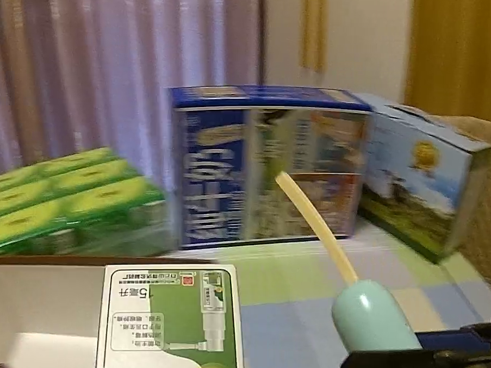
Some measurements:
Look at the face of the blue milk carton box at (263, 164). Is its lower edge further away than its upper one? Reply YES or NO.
YES
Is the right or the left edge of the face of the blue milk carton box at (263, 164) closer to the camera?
left
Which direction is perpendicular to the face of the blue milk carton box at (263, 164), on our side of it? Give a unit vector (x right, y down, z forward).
[0.26, 0.44, -0.86]
